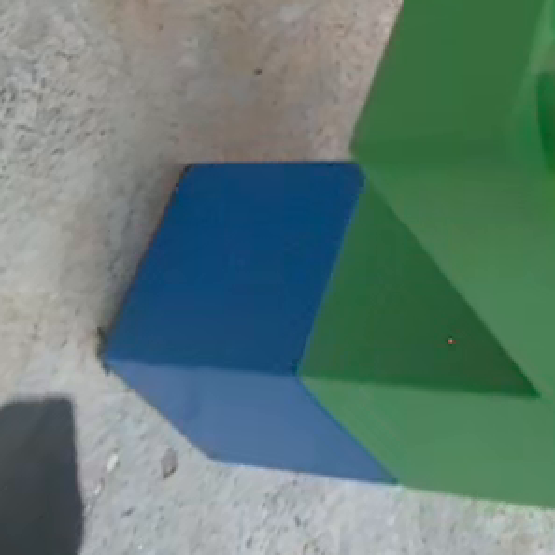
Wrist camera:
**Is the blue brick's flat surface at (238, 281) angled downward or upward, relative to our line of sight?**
Up.

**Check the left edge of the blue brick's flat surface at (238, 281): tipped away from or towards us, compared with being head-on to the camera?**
Away.

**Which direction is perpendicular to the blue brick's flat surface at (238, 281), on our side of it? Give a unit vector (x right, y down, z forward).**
[-0.56, -0.44, -0.71]

